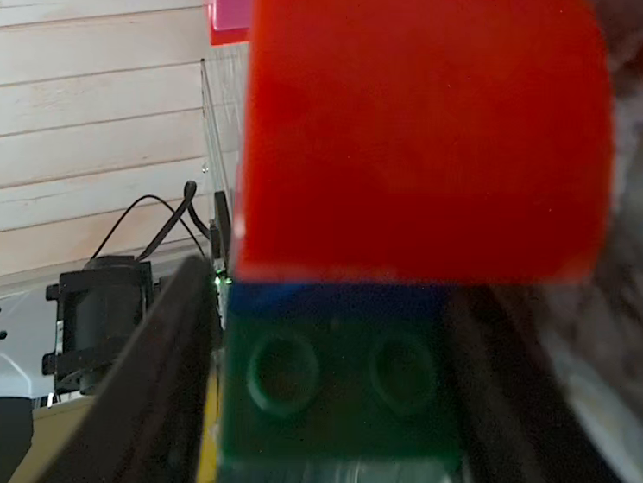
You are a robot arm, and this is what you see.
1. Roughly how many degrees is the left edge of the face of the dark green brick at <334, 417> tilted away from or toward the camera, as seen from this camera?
toward the camera by 4°
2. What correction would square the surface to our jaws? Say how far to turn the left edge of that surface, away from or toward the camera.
turn it away from the camera by 4°
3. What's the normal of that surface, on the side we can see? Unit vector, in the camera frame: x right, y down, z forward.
[0.05, -0.06, -1.00]
